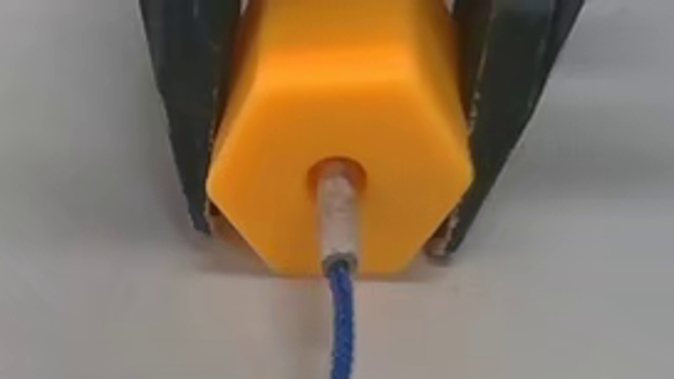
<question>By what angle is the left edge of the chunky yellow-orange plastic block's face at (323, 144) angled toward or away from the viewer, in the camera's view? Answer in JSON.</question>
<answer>{"direction": "away", "degrees": 1}</answer>
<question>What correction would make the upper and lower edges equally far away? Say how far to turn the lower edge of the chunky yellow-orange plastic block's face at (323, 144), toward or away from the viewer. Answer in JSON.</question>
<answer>{"turn": "toward", "degrees": 37}</answer>
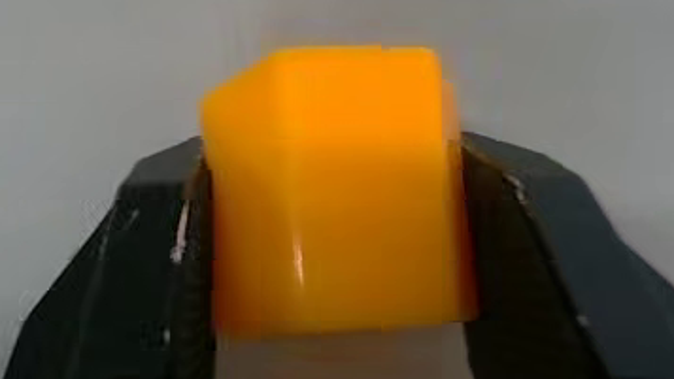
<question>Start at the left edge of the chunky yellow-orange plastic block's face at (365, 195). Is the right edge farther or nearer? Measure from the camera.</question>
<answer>Farther.</answer>
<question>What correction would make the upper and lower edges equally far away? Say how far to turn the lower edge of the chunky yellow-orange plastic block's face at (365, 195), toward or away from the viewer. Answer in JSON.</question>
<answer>{"turn": "away", "degrees": 8}</answer>
